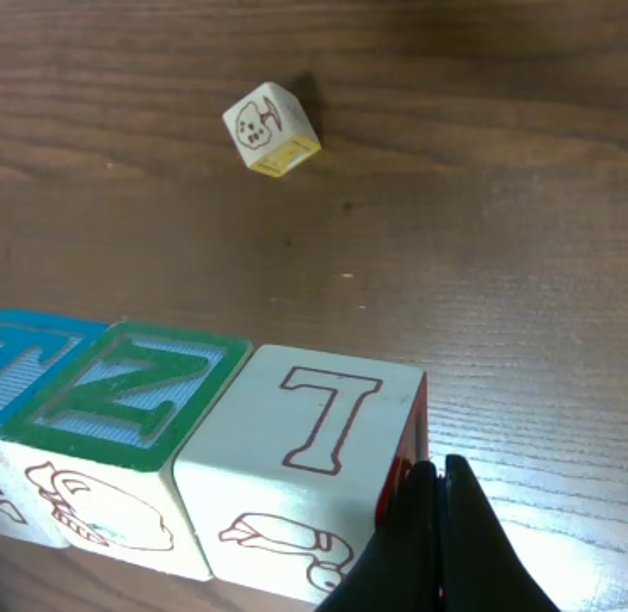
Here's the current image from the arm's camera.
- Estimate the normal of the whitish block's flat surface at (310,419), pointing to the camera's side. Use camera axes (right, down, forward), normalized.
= (-0.09, -0.79, -0.61)
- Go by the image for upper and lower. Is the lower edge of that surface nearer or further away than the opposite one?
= Nearer.
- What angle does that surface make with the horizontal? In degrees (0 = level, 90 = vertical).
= 57°.
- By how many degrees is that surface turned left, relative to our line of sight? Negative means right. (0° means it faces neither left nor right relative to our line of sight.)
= 8
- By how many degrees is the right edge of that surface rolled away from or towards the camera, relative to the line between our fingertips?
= 1° away.
